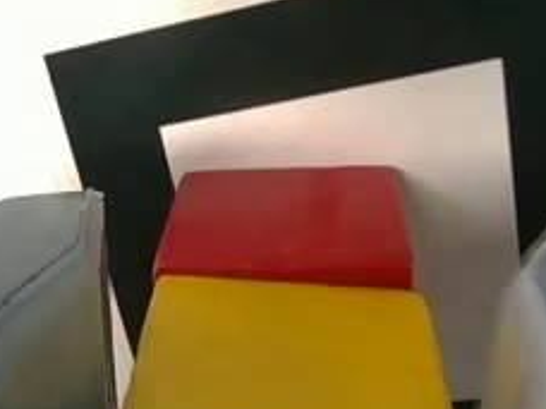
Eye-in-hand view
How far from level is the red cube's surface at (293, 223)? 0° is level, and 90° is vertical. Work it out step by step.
Normal (right, down, forward): x=-0.02, y=-0.92, z=-0.40
Up: x=-0.03, y=0.39, z=-0.92
Result: 90 deg
